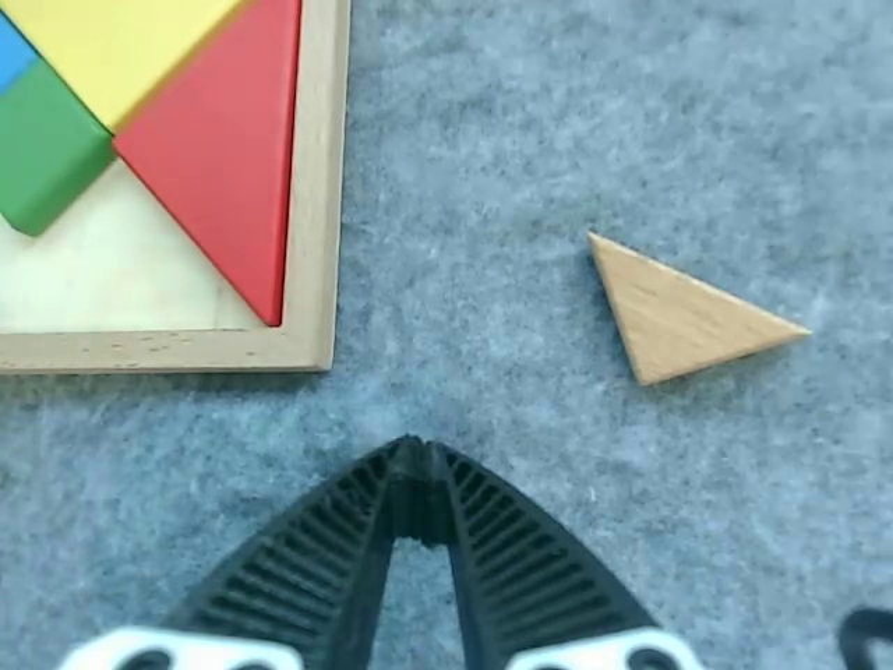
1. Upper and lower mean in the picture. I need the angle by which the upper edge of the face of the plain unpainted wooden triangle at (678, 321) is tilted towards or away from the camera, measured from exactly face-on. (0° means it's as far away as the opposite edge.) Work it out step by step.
Normal (right, down, forward): x=-0.25, y=-0.14, z=-0.96
Result: 9 degrees away
